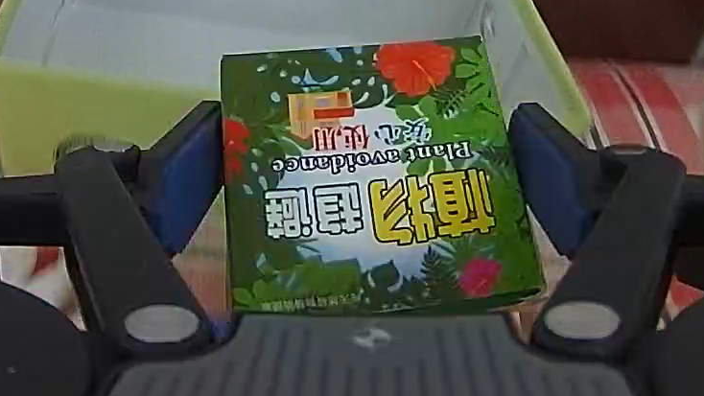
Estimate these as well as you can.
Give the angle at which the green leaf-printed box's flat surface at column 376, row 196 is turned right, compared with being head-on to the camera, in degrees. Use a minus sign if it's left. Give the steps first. Normal (right, down, forward): (0.01, -0.31, -0.95)
Result: 3
